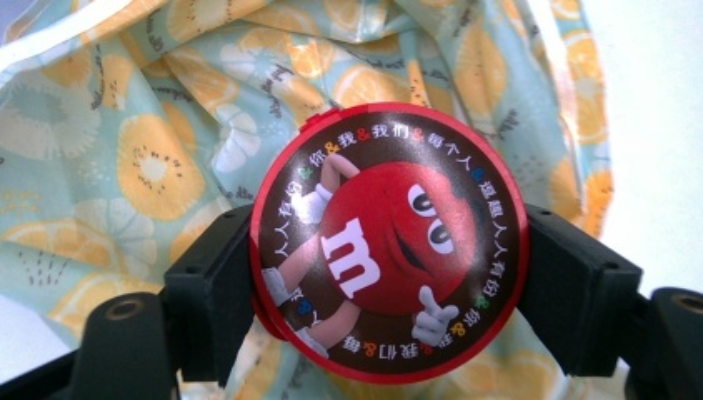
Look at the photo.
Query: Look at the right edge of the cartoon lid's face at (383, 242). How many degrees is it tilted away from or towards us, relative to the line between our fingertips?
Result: Away by 1°.
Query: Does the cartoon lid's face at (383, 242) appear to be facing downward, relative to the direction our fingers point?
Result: No.
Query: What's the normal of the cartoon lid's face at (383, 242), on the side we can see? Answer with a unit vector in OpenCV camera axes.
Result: (0.02, -0.03, -1.00)
